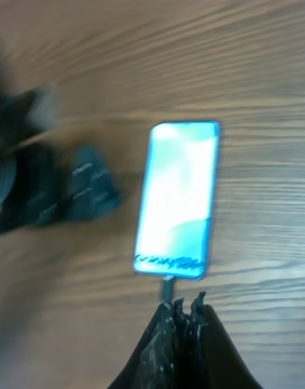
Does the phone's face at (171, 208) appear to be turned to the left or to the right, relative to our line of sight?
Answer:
To the left
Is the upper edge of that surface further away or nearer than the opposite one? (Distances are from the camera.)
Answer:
Further away
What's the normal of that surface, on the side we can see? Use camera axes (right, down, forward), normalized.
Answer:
[-0.44, -0.19, -0.88]
